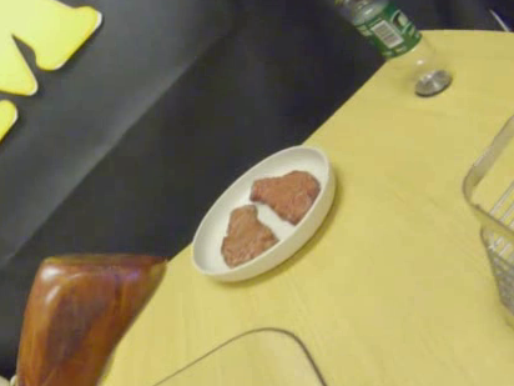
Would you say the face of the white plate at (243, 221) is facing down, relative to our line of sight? no
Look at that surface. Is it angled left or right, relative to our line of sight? left
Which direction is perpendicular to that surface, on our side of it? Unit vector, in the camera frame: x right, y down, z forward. x=-0.62, y=-0.66, z=-0.42
